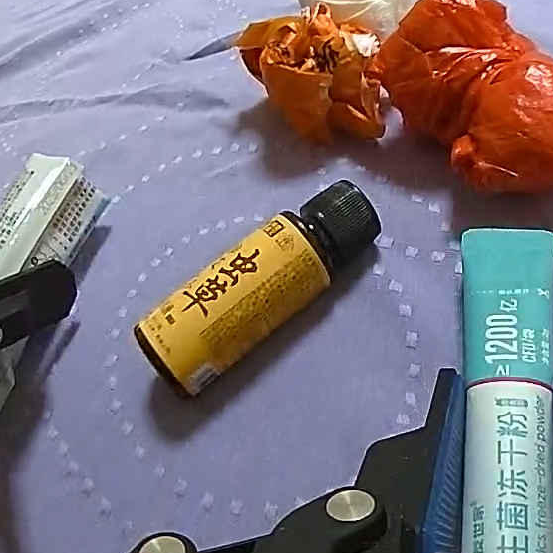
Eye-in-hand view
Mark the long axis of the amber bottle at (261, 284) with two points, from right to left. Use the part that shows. (371, 203) and (154, 367)
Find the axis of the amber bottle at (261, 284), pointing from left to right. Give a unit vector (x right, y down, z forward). [0.79, -0.58, 0.19]
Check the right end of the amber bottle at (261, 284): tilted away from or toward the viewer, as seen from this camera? away
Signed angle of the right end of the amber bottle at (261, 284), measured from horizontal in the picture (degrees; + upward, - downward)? 37
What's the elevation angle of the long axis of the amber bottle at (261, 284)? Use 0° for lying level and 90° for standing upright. 4 degrees
